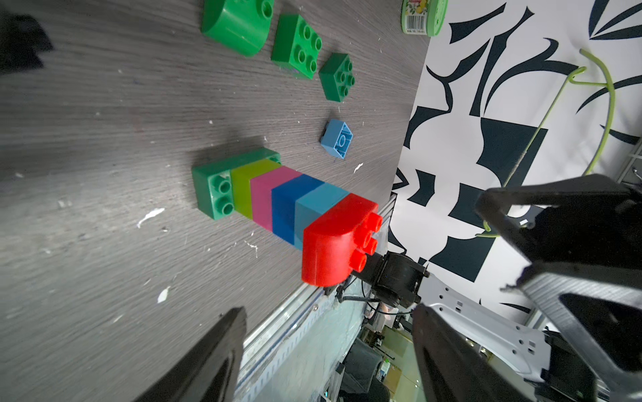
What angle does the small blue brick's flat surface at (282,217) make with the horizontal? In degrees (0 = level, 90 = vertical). 90 degrees.
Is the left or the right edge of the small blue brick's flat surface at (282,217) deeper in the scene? Left.
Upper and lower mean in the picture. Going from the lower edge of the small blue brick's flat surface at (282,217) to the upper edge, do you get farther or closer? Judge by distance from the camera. Closer.
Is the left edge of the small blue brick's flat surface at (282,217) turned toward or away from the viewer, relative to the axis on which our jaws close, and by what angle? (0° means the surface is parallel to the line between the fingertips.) 33 degrees away.
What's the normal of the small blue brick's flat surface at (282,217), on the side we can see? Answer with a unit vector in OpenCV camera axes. [-0.56, 0.37, -0.74]
